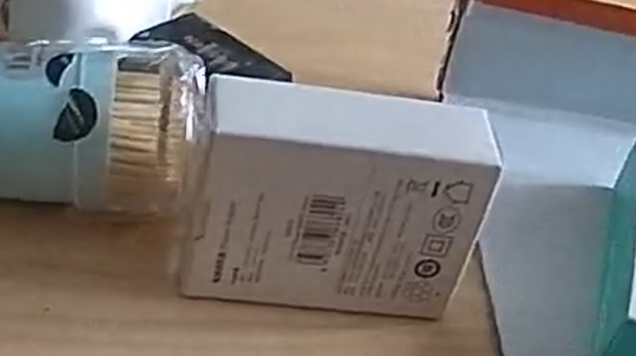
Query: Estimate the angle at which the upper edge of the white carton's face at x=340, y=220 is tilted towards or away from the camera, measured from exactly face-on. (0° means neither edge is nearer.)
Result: 41 degrees towards
